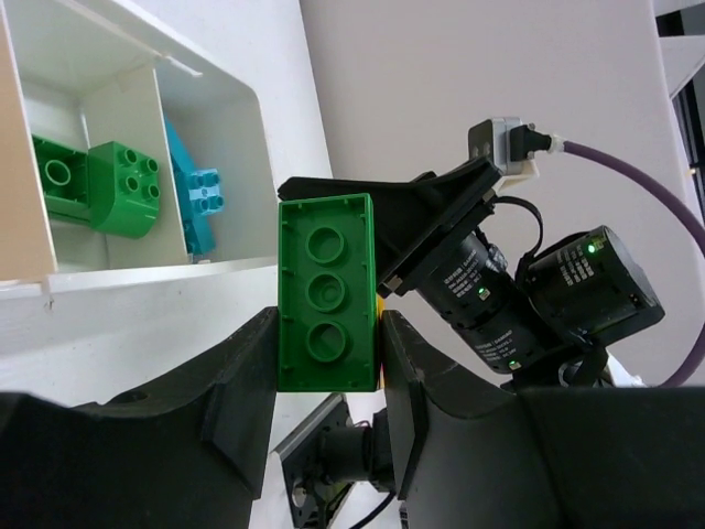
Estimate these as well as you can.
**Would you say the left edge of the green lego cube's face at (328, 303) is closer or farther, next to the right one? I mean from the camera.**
farther

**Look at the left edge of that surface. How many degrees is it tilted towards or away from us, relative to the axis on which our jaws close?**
10° away from us

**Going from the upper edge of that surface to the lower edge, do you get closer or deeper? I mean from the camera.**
closer

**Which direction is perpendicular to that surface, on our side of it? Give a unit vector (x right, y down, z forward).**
[-0.18, -0.30, -0.94]

